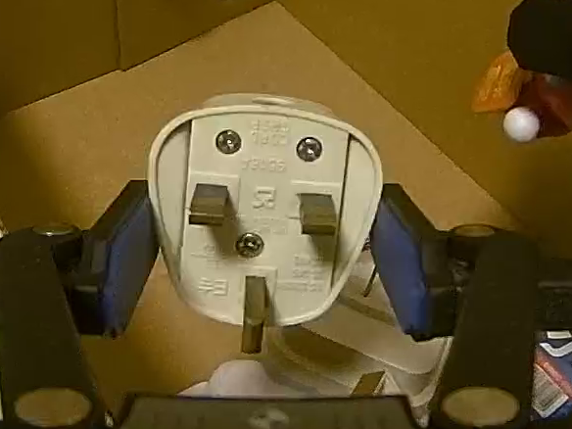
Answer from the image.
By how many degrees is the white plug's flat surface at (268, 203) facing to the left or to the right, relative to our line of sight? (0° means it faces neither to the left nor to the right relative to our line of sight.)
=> right by 1 degree
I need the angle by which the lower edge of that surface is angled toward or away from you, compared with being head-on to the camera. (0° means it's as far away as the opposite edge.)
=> away by 6 degrees
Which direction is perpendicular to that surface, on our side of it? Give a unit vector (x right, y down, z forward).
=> [0.03, 0.12, -0.99]
